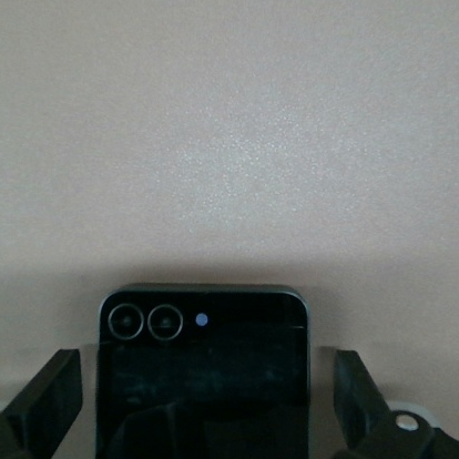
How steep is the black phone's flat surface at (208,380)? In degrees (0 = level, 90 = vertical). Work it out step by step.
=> Normal (right, down, forward): (0.00, 0.00, -1.00)
Up: (-0.03, 0.02, -1.00)
Result: 2 deg
